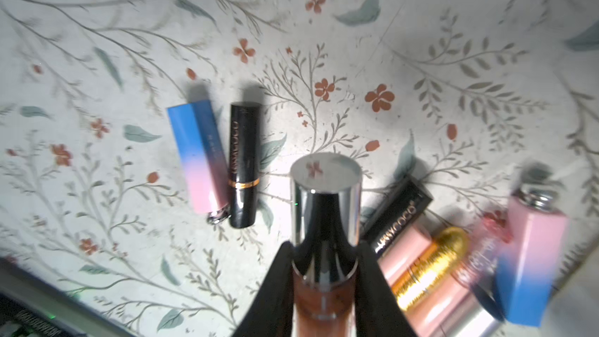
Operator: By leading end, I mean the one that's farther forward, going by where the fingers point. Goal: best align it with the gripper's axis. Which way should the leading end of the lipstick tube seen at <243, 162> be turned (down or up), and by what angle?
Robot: turn it 75° down
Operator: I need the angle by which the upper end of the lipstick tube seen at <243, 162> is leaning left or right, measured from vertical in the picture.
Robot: 0°
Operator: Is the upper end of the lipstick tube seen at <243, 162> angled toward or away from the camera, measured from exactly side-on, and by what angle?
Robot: 22° toward the camera
